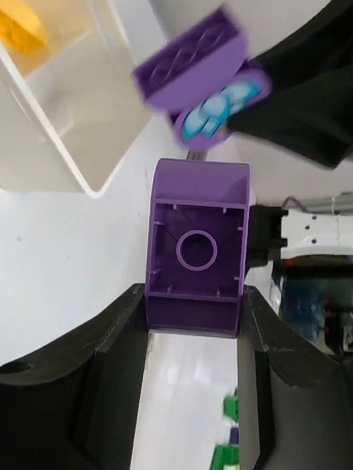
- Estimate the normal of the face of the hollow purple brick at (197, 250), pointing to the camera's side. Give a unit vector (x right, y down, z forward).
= (-0.14, 0.04, -0.99)
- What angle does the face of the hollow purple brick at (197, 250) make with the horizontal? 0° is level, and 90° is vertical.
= 70°
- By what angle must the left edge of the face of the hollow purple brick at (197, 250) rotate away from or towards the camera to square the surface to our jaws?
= Turn it 4° towards the camera
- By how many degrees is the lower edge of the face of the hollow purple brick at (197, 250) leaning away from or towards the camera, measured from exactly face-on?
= 4° away
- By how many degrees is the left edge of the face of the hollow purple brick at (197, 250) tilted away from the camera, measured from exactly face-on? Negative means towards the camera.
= 5
